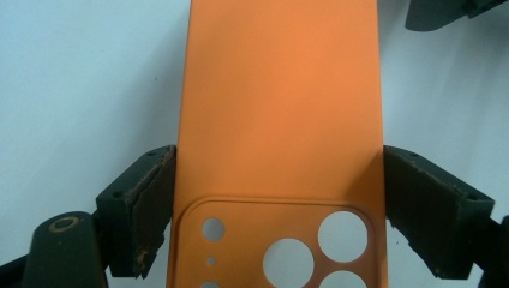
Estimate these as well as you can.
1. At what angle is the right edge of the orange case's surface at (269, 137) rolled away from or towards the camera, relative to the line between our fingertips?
1 deg away from the camera.
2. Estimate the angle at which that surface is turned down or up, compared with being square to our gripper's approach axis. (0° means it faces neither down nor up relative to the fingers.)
27 deg up.
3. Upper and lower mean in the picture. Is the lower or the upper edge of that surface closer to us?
The lower edge.
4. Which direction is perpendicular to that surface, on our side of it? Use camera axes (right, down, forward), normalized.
x=0.02, y=-0.17, z=-0.99
